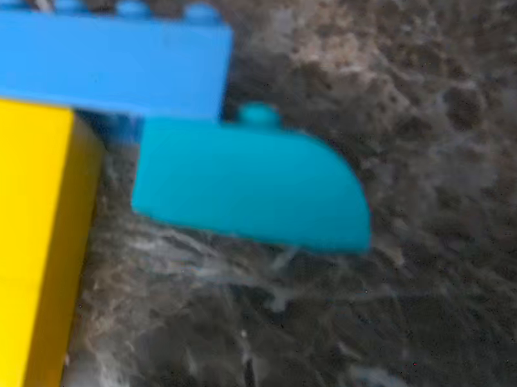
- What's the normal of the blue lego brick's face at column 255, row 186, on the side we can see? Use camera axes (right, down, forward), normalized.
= x=0.11, y=-0.07, z=-0.99
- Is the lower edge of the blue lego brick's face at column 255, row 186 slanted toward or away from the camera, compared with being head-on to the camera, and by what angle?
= 5 degrees toward the camera
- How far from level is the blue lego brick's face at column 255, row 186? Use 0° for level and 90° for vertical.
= 2 degrees
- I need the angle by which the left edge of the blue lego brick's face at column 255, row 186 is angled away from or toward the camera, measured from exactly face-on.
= 6 degrees toward the camera
